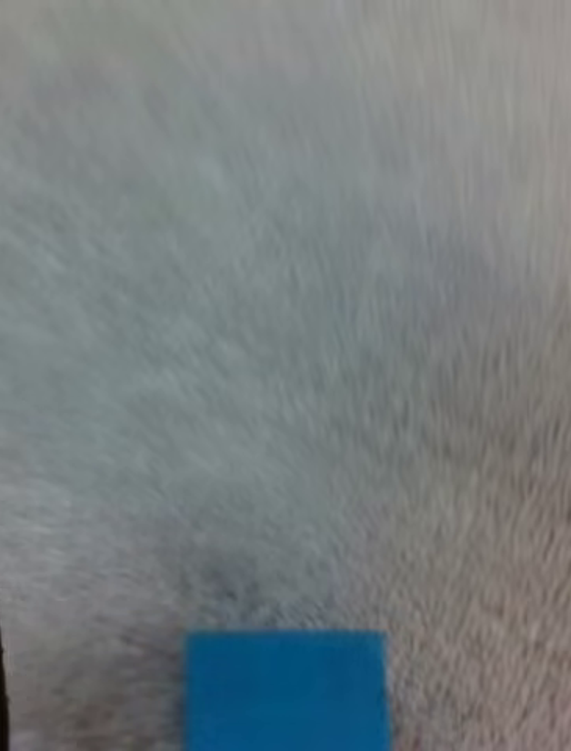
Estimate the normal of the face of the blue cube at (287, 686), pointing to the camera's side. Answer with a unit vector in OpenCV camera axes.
(0.10, -0.36, -0.93)
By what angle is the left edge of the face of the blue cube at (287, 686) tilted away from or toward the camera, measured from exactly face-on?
toward the camera by 6 degrees
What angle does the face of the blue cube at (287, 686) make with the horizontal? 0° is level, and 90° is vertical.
4 degrees
